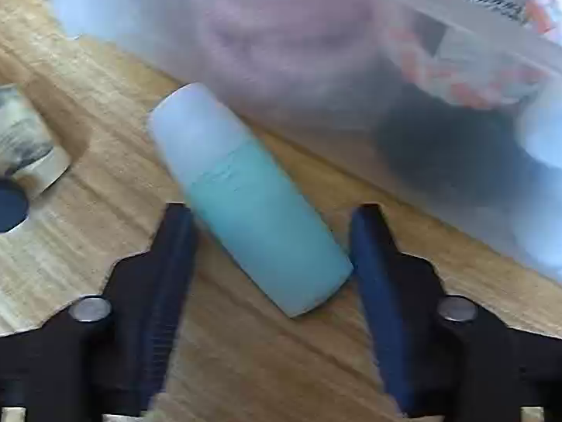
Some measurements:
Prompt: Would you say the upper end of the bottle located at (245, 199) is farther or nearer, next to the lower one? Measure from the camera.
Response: farther

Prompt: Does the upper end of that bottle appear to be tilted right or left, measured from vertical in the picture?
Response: left

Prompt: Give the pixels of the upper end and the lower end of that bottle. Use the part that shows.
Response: (169, 95) and (324, 301)

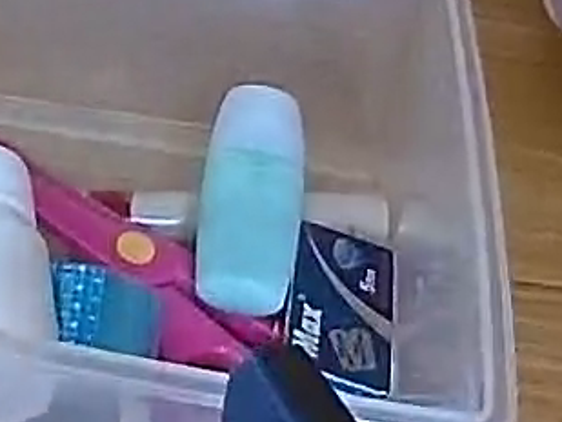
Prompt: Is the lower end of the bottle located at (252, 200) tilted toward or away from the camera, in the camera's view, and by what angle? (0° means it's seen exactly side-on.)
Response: 44° toward

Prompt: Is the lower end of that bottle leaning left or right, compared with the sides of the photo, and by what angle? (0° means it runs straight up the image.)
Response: 3° left

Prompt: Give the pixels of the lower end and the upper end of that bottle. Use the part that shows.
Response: (244, 315) and (258, 84)

